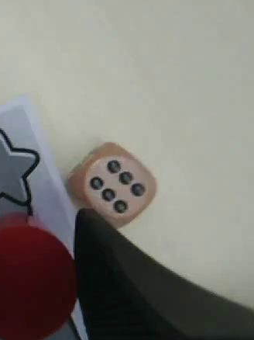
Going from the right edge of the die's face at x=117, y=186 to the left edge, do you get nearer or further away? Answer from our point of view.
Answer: Nearer
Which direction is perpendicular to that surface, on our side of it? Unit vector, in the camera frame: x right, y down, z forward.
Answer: [0.22, -0.04, -0.97]
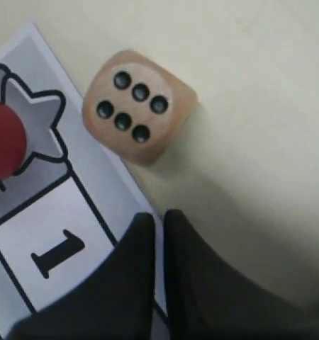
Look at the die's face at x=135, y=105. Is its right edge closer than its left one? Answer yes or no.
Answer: Yes
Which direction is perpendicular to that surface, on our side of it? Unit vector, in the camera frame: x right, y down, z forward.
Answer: [-0.14, 0.12, -0.98]
